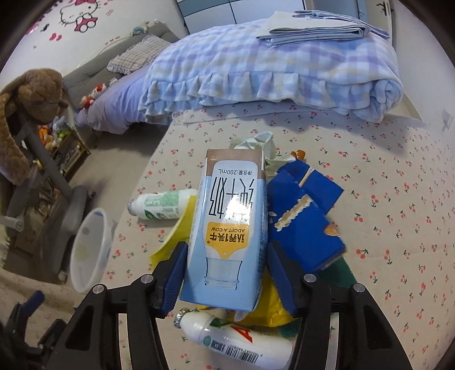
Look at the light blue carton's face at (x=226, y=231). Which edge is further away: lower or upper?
the upper edge
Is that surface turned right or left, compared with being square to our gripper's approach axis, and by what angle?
left by 13 deg
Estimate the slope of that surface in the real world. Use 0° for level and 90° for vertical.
5 deg
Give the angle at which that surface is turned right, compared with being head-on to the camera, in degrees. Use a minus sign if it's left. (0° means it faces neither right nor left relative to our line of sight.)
-11
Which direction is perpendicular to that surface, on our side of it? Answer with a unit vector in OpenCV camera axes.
x=-0.18, y=-0.52, z=-0.84
